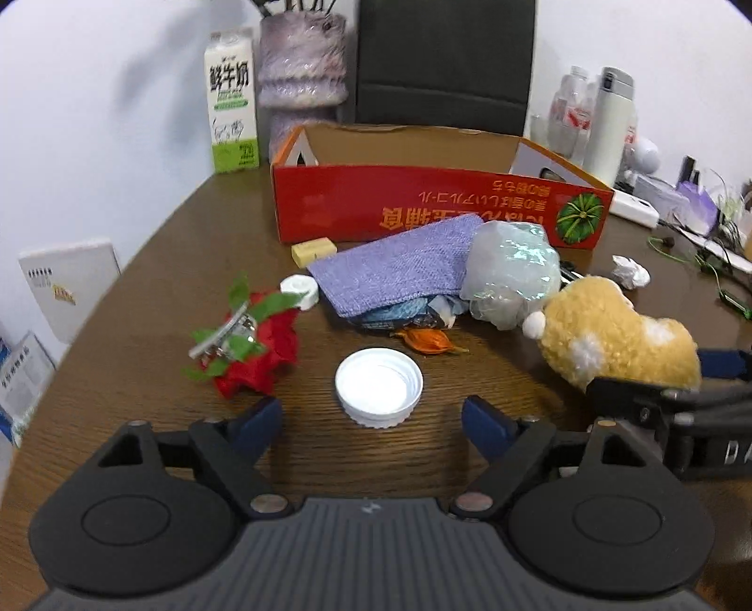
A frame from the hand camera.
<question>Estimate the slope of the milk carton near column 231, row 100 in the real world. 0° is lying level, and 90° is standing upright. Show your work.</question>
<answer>Ends: upper column 226, row 30; lower column 240, row 170
Axis, lower to upper (right, down, forward): x=0.00, y=-0.79, z=-0.61
Up: x=0.03, y=-0.79, z=-0.62
Result: 88°</answer>
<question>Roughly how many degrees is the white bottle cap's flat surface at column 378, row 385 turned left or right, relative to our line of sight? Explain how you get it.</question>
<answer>Normal (right, down, forward): x=0.06, y=-0.74, z=-0.67
Result: 5° right</answer>
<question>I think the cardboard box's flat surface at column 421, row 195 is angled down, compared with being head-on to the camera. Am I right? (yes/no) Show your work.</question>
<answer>Normal (right, down, forward): x=0.09, y=0.67, z=-0.74
Result: Yes</answer>
